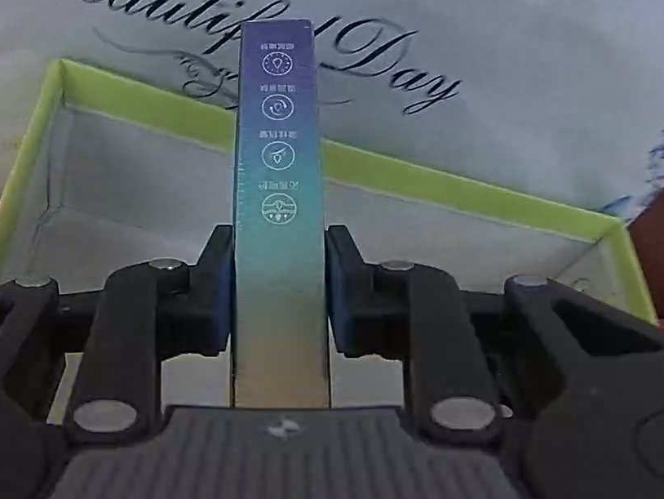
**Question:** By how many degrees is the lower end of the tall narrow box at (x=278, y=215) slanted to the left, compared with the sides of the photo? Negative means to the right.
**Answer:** 0

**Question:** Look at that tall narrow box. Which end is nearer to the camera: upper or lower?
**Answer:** the lower end

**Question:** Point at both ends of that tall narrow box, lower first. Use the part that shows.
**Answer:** (x=280, y=408) and (x=277, y=20)

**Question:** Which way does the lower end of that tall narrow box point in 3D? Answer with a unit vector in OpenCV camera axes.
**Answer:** [0.05, 0.93, -0.37]

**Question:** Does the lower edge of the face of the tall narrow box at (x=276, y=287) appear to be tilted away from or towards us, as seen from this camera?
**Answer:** towards us

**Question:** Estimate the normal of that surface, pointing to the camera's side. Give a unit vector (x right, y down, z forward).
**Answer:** [0.08, -0.39, -0.92]

